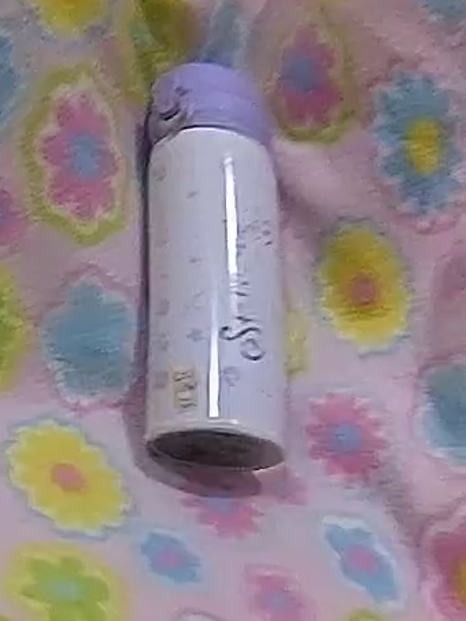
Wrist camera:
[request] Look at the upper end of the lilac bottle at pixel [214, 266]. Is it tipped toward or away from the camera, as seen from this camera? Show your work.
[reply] Ends: upper [195, 62]; lower [219, 472]
Axis, lower to upper (right, down, forward): x=-0.01, y=-0.91, z=0.42
Result: away from the camera
